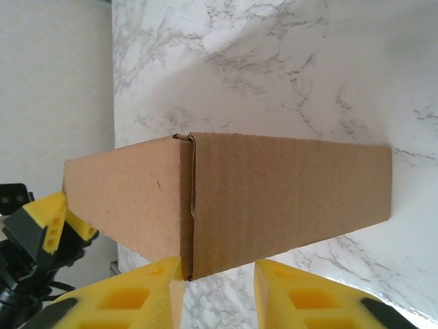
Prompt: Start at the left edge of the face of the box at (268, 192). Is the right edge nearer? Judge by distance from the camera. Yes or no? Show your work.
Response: Normal (right, down, forward): [0.60, 0.05, -0.80]
Result: No

